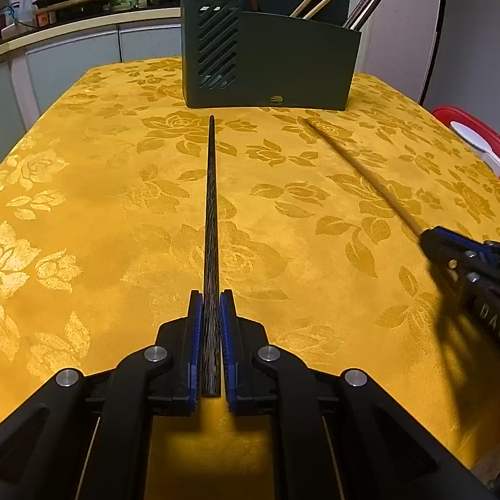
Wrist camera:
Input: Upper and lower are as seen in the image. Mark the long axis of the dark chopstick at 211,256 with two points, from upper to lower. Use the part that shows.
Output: 211,115 and 211,397
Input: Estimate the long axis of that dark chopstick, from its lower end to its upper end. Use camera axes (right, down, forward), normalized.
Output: x=-0.09, y=-0.76, z=0.65
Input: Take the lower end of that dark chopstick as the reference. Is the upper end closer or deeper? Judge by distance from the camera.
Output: deeper
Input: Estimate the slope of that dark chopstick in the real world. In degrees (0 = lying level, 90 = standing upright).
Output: 2°
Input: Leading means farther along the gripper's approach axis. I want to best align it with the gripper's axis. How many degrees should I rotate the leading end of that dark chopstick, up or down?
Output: turn it 30° down
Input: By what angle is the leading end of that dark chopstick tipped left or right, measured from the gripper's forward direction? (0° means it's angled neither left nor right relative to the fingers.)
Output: 1° right
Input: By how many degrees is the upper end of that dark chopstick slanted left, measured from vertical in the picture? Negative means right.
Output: 0
